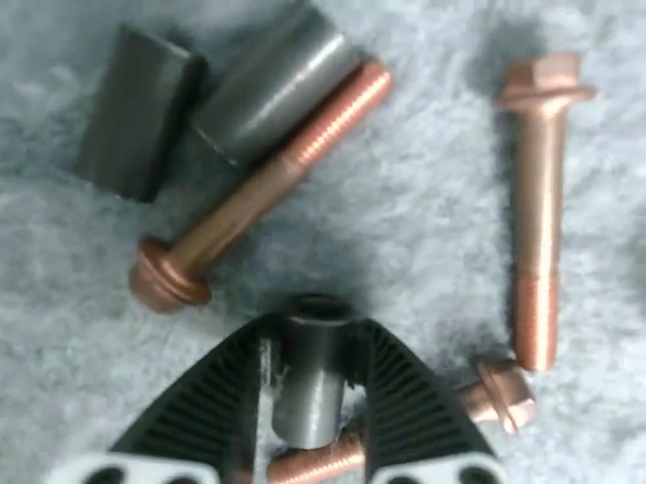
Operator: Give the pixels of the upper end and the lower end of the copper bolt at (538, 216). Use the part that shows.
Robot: (541, 55) and (534, 370)
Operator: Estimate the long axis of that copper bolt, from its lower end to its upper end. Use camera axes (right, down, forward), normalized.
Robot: (-0.13, -0.94, -0.32)
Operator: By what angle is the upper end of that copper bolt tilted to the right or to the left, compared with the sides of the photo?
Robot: 1 degree right
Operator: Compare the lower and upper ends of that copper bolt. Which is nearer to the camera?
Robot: Upper
